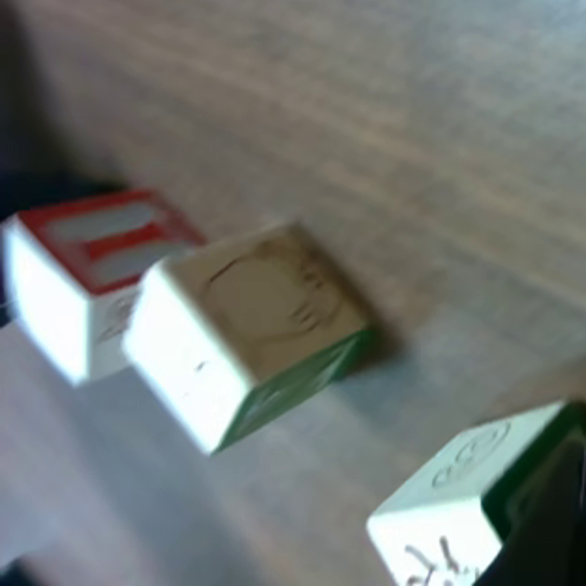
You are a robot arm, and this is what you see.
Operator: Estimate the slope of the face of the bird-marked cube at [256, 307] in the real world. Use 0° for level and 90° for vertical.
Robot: 88°
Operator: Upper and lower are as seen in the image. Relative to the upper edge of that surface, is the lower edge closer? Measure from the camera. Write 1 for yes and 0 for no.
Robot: 1
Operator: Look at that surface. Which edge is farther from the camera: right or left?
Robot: right
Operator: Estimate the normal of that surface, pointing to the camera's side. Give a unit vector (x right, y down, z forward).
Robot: [0.28, -0.50, -0.82]
